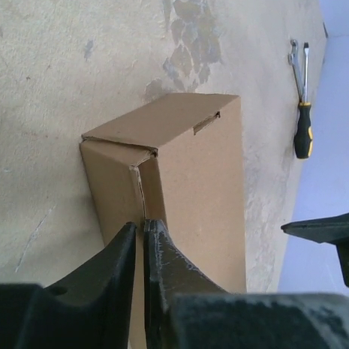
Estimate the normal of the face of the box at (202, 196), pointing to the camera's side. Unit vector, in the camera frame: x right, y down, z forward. (0.82, 0.17, -0.54)
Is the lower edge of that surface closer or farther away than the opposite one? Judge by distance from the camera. Farther away
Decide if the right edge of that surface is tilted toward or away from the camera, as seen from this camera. Away
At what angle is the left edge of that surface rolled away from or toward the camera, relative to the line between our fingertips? Toward by 53°
